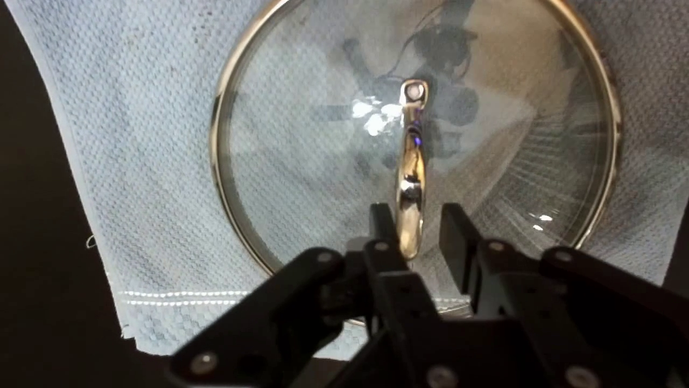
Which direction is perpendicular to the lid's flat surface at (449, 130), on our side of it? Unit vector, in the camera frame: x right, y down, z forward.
[-0.11, 0.36, -0.93]

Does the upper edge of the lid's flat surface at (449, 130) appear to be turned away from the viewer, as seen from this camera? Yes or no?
No.

